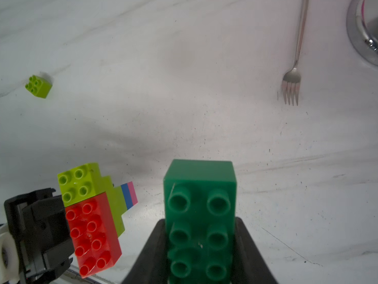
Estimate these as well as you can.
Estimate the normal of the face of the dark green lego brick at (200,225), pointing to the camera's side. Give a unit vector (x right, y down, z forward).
(-0.09, 0.21, -0.97)
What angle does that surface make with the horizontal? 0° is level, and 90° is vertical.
15 degrees
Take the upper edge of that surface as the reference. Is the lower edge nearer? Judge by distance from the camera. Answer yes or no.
no
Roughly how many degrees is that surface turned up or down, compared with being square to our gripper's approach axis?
up by 18 degrees
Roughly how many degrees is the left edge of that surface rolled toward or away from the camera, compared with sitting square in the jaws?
away from the camera by 2 degrees
